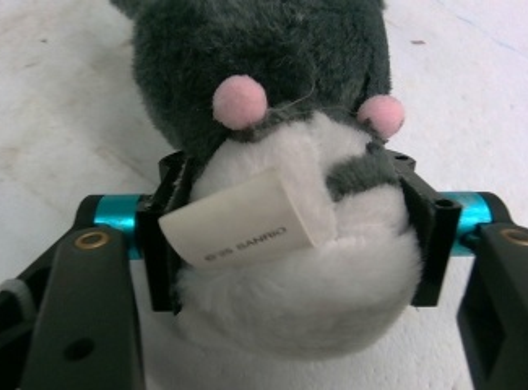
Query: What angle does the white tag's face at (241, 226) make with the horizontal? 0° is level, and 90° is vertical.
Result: 44 deg.
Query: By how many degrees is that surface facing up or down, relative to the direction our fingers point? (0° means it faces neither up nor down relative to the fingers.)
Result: Down by 6 deg.
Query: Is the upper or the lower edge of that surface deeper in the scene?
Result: Lower.
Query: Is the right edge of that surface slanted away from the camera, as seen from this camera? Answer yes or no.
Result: No.
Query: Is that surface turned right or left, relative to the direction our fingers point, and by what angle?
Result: Left by 6 deg.
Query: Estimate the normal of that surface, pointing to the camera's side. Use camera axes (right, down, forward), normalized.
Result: x=-0.08, y=0.41, z=-0.91
